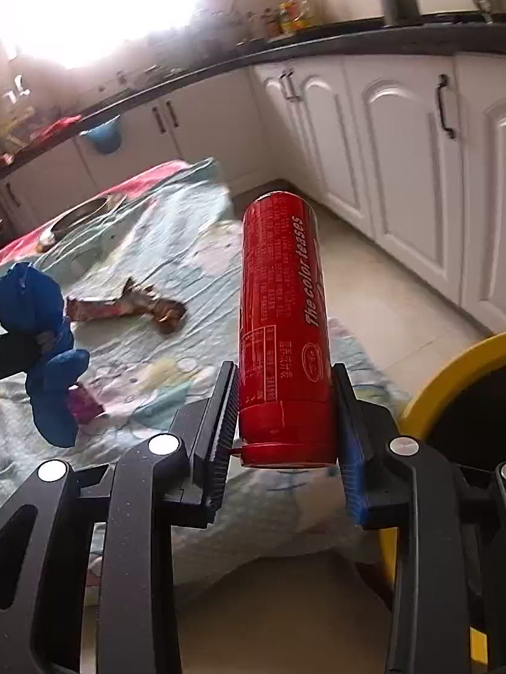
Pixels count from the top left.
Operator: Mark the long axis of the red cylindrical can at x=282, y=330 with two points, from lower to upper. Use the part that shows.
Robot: x=287, y=468 and x=278, y=192
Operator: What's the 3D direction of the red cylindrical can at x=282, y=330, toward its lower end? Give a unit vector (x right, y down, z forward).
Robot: [-0.01, 0.92, -0.39]
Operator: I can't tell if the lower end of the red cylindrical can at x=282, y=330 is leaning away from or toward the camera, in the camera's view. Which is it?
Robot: toward the camera
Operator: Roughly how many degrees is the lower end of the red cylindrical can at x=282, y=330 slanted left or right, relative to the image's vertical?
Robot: 2 degrees right
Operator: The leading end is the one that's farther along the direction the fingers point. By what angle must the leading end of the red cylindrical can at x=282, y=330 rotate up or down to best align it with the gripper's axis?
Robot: turn it 44 degrees down
